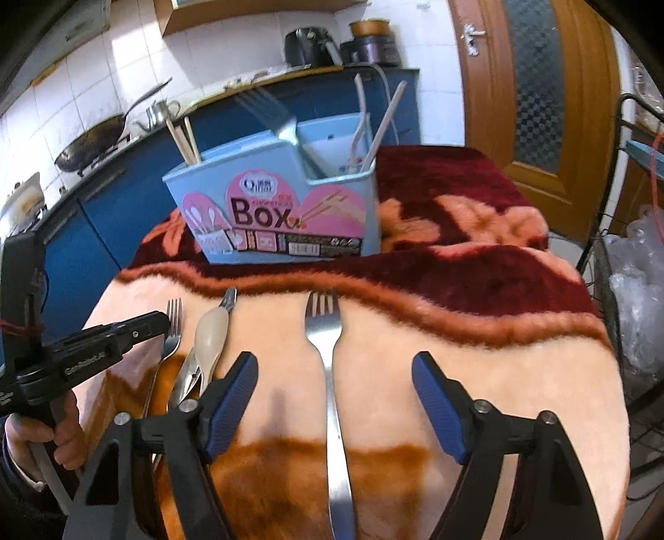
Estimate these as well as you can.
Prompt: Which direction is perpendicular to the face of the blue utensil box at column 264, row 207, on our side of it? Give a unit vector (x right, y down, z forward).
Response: (-0.18, 0.68, -0.71)

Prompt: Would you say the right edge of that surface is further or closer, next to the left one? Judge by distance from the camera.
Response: closer

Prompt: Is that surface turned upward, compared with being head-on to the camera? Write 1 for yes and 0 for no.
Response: 0

